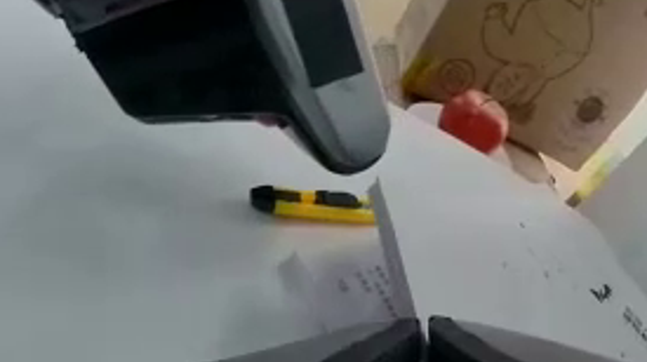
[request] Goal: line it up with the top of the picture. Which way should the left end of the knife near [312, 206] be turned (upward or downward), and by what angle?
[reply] Turn it 5° down.
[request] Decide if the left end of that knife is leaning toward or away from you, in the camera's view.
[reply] Toward.
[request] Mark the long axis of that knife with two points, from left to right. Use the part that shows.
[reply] [249, 199] and [374, 211]
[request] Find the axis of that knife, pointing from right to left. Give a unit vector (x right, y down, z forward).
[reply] (-0.92, -0.12, -0.36)
